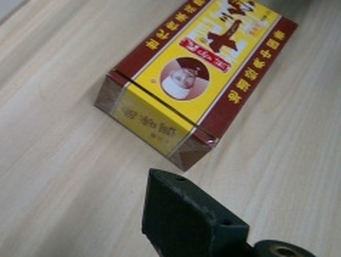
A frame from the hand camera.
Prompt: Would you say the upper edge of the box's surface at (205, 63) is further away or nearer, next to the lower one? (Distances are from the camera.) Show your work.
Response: Normal (right, down, forward): (0.43, -0.54, -0.72)
Result: further away

